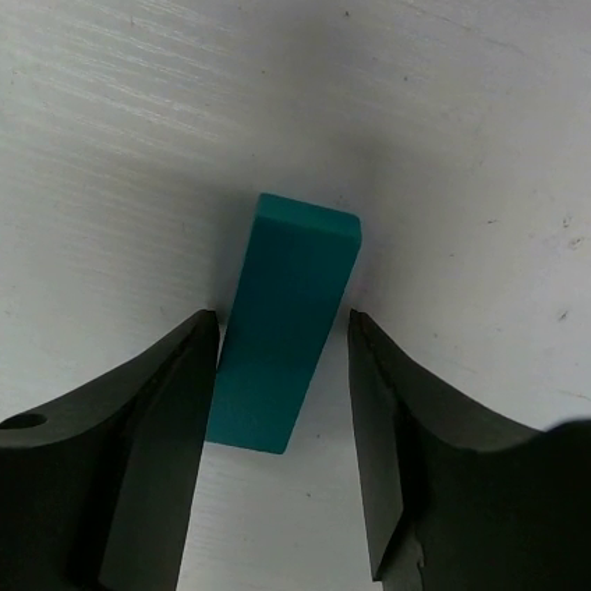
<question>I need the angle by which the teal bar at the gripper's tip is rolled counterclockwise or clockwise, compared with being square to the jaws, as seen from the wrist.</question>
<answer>CW by 15°</answer>
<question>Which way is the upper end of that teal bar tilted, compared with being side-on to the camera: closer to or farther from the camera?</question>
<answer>closer</answer>
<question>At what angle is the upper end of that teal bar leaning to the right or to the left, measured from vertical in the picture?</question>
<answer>right by 16°</answer>
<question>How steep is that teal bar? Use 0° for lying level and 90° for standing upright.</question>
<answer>0°</answer>
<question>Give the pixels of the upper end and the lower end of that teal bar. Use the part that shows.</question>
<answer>(317, 204) and (244, 451)</answer>
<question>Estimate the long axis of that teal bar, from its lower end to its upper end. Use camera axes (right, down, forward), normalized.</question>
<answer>[0.24, -0.80, -0.55]</answer>
